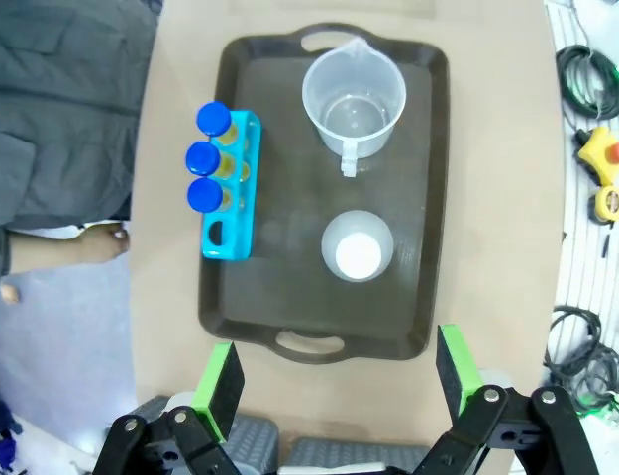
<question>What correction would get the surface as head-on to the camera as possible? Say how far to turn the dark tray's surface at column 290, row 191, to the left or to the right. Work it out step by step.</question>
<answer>Normal (right, down, forward): [-0.13, 0.05, -0.99]
Result: turn it right by 11°</answer>
